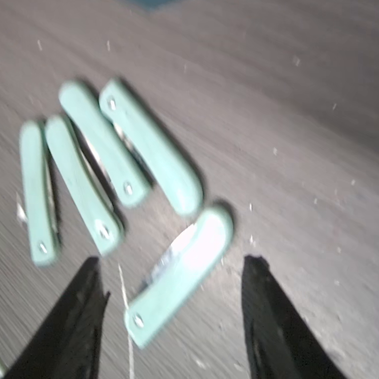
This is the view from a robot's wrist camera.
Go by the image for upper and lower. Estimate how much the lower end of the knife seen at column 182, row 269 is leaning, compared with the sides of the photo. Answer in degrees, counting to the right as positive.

-38

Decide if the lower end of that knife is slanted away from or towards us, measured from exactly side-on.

Away from us.

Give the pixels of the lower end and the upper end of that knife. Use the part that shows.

column 130, row 336 and column 228, row 212

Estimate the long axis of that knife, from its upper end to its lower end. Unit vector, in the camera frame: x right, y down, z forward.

[-0.58, 0.70, 0.42]

